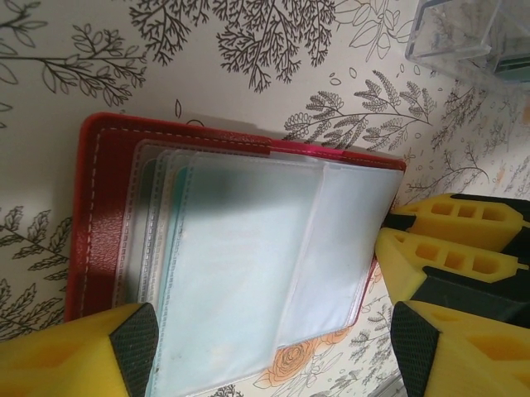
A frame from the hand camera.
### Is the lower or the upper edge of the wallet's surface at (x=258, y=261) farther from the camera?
the lower edge

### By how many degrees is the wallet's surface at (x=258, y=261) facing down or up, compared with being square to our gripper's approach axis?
down by 2 degrees

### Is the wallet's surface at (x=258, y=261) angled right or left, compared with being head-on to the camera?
right

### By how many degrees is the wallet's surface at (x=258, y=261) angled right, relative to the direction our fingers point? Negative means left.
38

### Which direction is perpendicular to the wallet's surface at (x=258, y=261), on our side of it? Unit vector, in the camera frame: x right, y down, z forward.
x=0.61, y=0.35, z=-0.71

